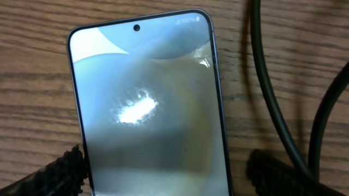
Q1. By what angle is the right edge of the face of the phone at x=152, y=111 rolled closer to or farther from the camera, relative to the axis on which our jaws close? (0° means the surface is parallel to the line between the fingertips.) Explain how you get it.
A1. Normal (right, down, forward): (-0.02, 0.07, -1.00)
Line between the fingertips: (1.00, 0.01, 0.00)
Result: Closer by 1°

